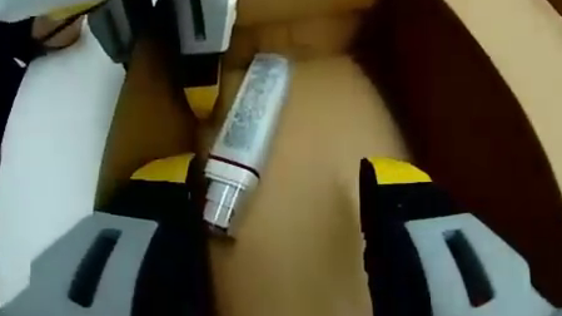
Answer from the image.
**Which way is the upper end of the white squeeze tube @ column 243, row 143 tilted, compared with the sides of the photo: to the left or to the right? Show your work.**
Ends: upper column 273, row 53; lower column 213, row 232
Result: right

